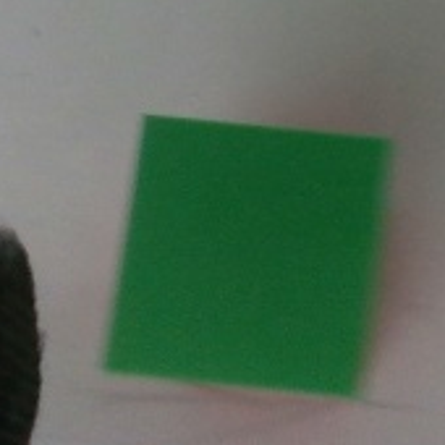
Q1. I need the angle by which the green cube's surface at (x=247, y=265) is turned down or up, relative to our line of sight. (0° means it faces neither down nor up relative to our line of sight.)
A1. 6 degrees up

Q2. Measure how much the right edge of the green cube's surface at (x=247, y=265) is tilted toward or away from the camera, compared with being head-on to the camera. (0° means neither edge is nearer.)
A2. 2 degrees away from the camera

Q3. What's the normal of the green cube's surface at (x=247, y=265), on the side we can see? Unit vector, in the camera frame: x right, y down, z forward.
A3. [0.01, -0.13, -0.99]

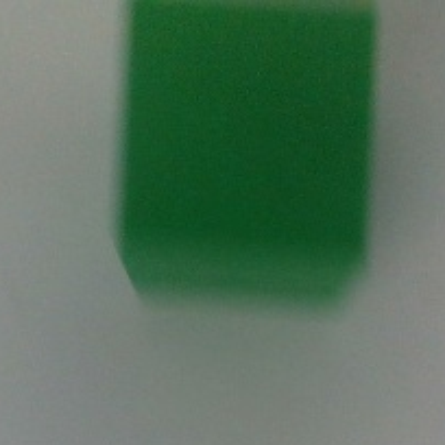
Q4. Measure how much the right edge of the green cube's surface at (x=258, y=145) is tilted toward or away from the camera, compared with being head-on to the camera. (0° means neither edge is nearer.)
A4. 2 degrees away from the camera

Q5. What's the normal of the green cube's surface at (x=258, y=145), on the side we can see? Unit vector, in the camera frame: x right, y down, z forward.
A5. [0.00, -0.15, -0.99]

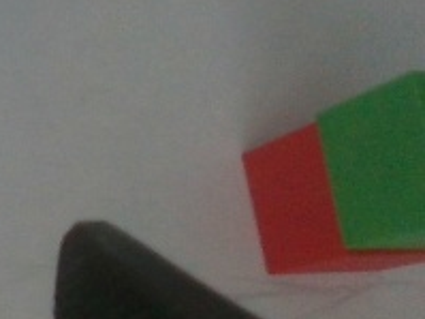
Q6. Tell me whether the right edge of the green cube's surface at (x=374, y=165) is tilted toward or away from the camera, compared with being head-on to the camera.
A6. toward the camera

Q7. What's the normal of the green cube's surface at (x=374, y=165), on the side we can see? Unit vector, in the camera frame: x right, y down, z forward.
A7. [-0.90, 0.00, -0.44]

